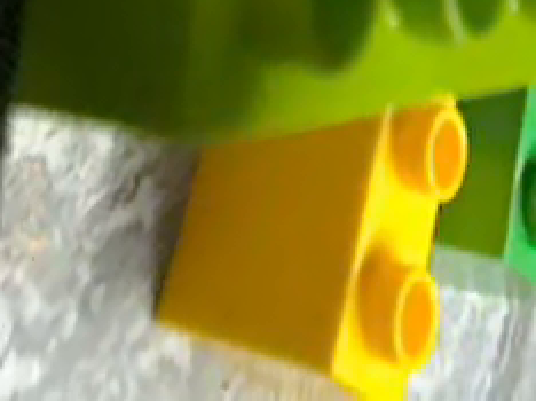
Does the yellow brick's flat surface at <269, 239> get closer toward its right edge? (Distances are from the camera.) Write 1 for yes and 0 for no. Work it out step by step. Normal (right, down, forward): (-0.55, -0.19, -0.81)
Result: 1
